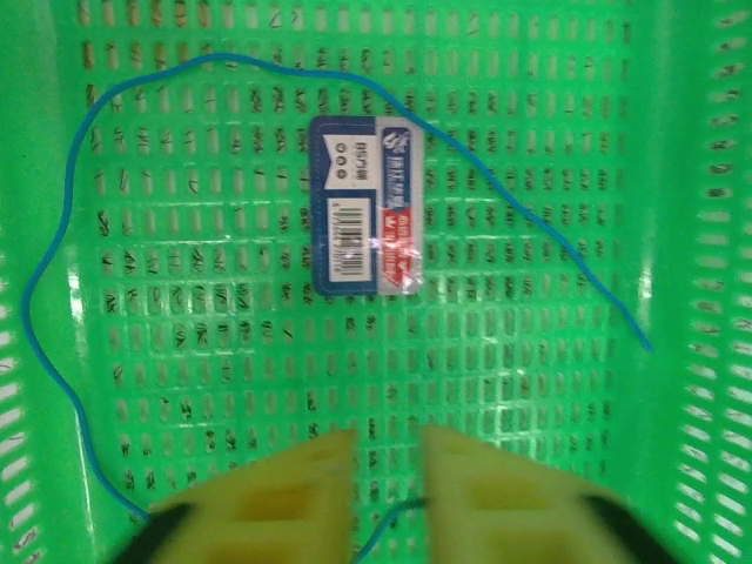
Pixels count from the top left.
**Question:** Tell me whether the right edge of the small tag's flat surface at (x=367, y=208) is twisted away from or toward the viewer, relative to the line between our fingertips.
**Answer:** Away

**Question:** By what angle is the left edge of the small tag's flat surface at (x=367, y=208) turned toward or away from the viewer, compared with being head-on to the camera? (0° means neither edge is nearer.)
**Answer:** 6 degrees toward

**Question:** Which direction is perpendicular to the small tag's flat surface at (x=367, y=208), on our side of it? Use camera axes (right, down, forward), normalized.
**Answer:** [0.13, 0.14, -0.98]

